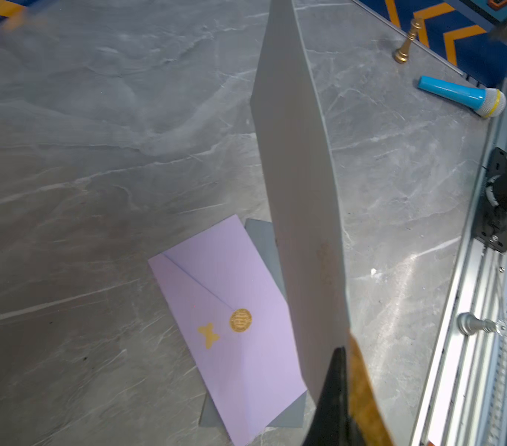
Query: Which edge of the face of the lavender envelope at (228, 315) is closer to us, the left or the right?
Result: right
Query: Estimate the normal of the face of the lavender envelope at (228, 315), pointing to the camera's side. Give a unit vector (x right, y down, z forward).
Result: (-0.12, -0.32, -0.94)
